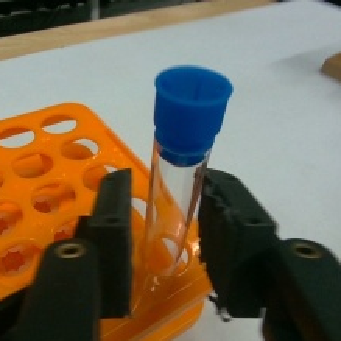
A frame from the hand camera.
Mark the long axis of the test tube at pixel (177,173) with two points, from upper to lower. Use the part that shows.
(196,67) and (157,276)
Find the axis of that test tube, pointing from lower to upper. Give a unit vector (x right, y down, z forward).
(0.12, -0.75, -0.65)
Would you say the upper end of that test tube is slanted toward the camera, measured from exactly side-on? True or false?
true
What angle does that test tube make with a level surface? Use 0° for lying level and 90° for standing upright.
88°
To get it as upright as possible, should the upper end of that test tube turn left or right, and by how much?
turn it right by 1°
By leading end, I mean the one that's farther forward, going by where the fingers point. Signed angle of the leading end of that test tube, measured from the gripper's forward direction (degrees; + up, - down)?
-64
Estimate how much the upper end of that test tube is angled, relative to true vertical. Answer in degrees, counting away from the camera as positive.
2
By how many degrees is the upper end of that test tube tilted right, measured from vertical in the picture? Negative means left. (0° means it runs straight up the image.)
11
